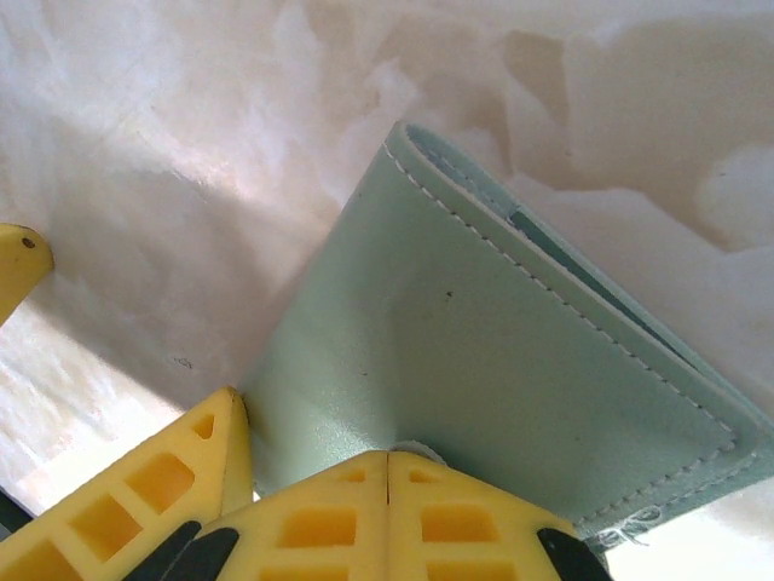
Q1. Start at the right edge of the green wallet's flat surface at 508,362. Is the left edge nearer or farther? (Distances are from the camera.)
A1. Farther

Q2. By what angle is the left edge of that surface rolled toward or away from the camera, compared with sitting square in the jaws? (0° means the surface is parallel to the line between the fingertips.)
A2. 25° away from the camera

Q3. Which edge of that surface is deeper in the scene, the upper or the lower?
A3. The lower edge

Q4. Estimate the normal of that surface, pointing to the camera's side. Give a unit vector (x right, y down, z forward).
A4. [-0.42, 0.35, -0.84]

